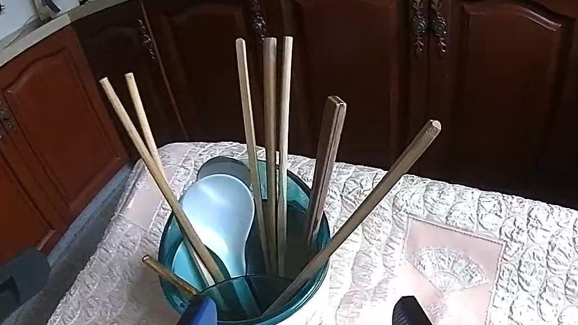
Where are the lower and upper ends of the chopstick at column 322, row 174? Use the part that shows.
column 307, row 251 and column 337, row 96
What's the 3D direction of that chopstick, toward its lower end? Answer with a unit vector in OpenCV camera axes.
[-0.10, 0.82, 0.56]
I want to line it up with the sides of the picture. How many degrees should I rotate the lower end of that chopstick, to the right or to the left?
Turn it 11 deg right
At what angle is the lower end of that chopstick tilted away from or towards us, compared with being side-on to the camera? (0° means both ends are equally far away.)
37 deg away
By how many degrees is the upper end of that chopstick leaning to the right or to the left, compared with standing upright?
15 deg right
